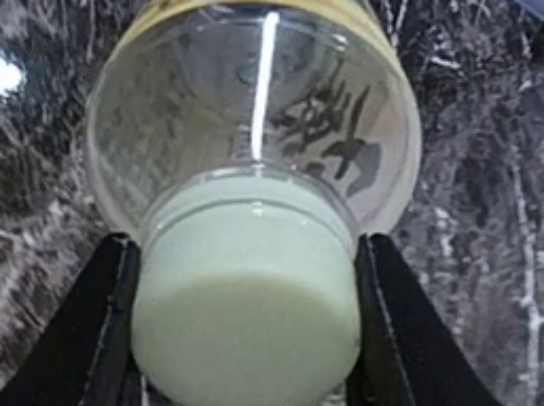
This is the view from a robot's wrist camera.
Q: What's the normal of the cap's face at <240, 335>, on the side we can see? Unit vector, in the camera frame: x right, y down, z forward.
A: x=0.04, y=0.43, z=-0.90
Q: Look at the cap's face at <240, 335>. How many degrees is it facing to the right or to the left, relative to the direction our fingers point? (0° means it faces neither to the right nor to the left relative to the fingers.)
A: 1 deg right
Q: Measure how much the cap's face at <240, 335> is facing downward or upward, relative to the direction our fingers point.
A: 24 deg up
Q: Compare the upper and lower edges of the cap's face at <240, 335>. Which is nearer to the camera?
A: Upper
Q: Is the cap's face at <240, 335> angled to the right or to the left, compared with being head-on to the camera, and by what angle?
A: 0 deg
